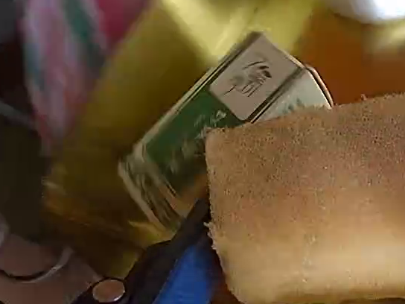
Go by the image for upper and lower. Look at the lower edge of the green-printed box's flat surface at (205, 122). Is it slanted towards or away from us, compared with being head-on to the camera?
Towards.
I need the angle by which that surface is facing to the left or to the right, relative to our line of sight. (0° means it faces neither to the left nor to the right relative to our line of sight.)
Left by 29°.
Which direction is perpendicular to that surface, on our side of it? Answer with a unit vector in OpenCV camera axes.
[-0.45, -0.34, -0.83]
